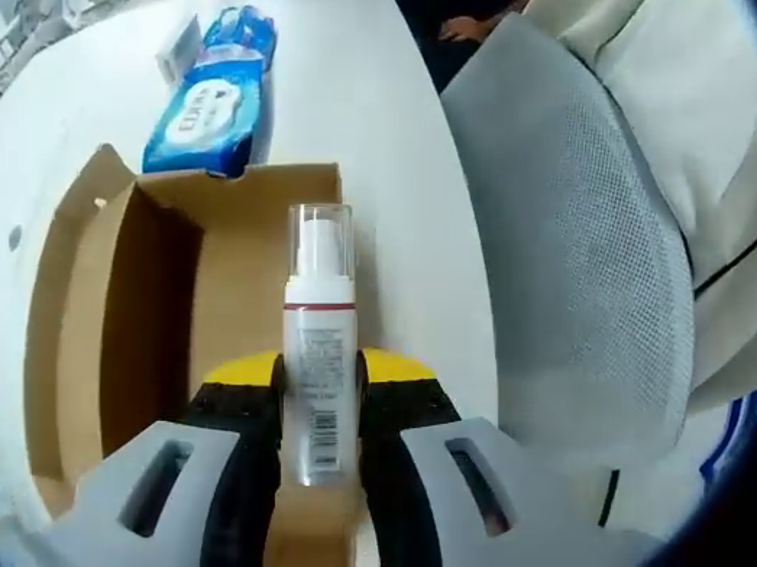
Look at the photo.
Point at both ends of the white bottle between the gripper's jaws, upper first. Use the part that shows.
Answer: (x=321, y=205) and (x=319, y=485)
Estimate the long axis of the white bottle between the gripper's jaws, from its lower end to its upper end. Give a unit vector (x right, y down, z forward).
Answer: x=-0.05, y=-0.98, z=0.18
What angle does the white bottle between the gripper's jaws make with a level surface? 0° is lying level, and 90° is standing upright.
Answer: 4 degrees.
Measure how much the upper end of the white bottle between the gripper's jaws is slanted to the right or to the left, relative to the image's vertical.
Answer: 0 degrees.
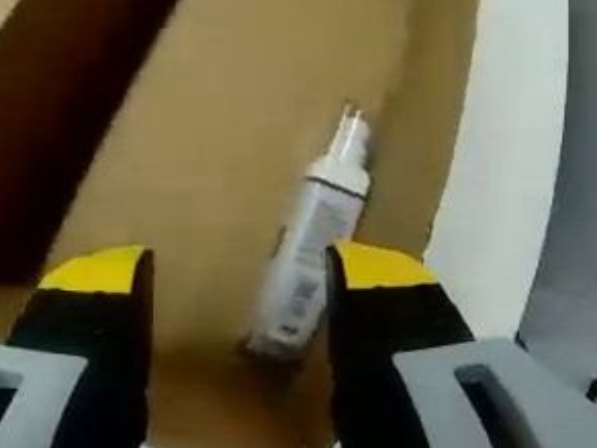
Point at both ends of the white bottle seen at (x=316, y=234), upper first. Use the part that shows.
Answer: (x=358, y=109) and (x=266, y=356)
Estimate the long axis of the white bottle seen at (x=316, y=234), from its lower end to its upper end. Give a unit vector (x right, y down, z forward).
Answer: x=0.34, y=-0.93, z=0.13
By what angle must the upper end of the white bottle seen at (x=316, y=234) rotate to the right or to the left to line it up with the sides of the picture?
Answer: Turn it to the left by 21 degrees.
